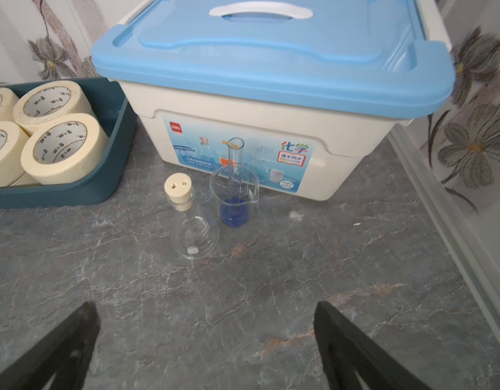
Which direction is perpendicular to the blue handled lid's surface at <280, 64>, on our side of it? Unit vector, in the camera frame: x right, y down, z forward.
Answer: x=0.07, y=-0.56, z=-0.82
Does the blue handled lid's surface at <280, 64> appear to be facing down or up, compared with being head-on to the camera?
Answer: Up
